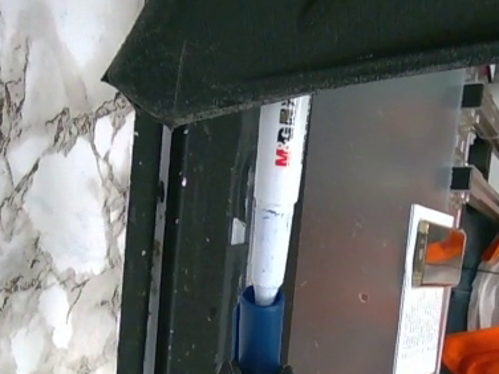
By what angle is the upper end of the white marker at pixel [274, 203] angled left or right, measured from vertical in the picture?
7° right.

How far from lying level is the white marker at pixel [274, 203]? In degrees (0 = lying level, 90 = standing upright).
15°.

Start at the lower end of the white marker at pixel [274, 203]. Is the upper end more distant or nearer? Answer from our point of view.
Nearer.

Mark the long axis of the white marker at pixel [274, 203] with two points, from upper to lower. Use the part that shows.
[286, 94] and [262, 305]

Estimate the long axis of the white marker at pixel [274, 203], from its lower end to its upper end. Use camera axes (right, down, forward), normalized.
(0.09, -0.95, -0.30)

